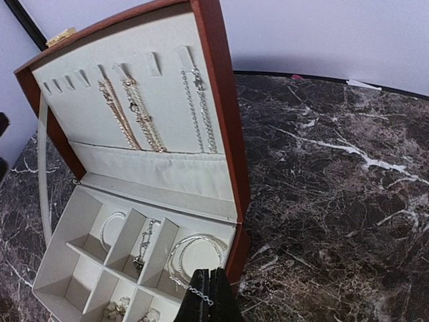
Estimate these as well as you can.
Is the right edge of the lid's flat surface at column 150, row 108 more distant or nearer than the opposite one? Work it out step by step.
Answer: Normal (right, down, forward): [-0.35, 0.65, -0.67]
Result: nearer
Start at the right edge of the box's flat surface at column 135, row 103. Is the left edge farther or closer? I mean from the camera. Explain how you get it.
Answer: Normal (right, down, forward): [-0.35, 0.65, -0.67]
Result: farther
